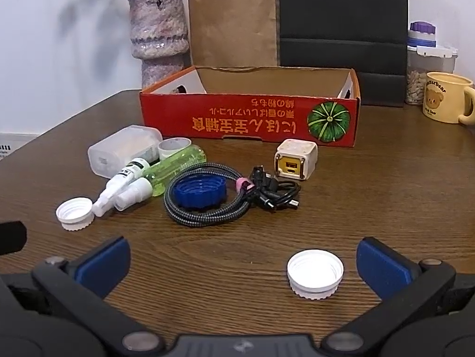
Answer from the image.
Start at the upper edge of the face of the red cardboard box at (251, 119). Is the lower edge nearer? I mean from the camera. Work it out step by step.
Normal (right, down, forward): (-0.26, 0.51, -0.82)
Result: nope
